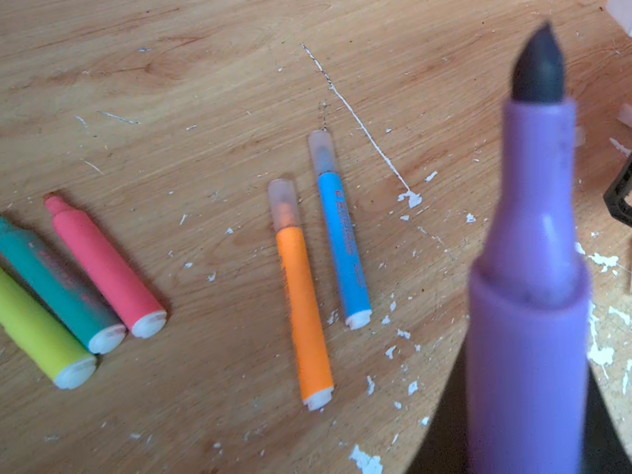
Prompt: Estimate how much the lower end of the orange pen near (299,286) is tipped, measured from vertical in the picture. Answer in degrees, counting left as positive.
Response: -10

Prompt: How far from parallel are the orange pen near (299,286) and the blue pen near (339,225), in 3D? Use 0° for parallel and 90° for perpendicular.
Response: 1°.

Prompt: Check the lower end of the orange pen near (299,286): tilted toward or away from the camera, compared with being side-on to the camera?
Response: Toward.

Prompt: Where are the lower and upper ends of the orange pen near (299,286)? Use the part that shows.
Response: (321,408) and (280,178)

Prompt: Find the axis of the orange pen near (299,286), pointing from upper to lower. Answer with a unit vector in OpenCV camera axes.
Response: x=0.23, y=0.88, z=-0.41

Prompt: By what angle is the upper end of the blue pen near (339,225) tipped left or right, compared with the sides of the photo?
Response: 13° left.

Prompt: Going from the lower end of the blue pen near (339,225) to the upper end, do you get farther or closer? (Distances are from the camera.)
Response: Farther.

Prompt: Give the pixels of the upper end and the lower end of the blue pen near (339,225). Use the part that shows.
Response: (318,130) and (361,326)

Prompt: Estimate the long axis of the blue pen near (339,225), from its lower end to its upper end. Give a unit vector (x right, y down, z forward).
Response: x=-0.22, y=-0.89, z=0.41

